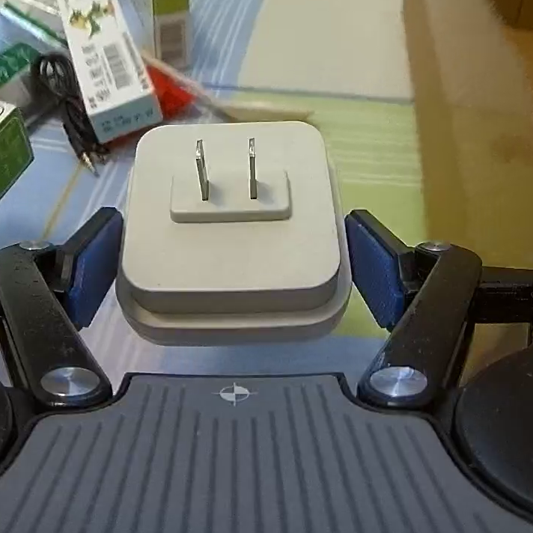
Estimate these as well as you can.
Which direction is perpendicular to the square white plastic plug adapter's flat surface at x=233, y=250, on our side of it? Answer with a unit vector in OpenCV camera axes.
[0.03, -0.46, -0.89]

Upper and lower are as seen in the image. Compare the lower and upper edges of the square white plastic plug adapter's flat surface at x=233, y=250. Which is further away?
Upper

